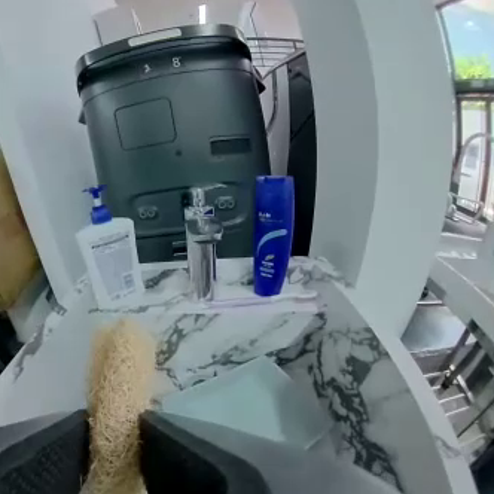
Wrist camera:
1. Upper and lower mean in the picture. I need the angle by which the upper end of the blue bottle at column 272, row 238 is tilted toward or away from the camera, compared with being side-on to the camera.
18 degrees toward the camera
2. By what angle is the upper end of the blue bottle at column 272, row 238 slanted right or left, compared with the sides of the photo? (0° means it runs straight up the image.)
5 degrees right
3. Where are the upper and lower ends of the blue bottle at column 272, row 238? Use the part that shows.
column 275, row 176 and column 265, row 297
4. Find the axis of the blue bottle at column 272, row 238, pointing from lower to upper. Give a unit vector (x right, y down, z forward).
[0.05, -0.94, -0.33]
